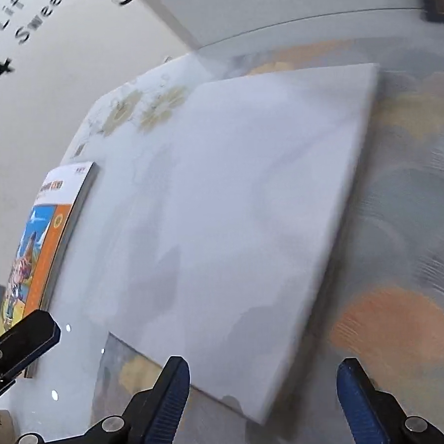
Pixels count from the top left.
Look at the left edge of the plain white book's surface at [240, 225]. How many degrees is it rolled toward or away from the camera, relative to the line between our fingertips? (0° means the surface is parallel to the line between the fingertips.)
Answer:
away by 27 degrees
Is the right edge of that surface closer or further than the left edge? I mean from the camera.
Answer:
closer
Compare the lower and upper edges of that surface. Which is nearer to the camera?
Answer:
lower
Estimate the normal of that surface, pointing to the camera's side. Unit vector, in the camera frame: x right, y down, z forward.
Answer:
(-0.55, -0.44, -0.71)
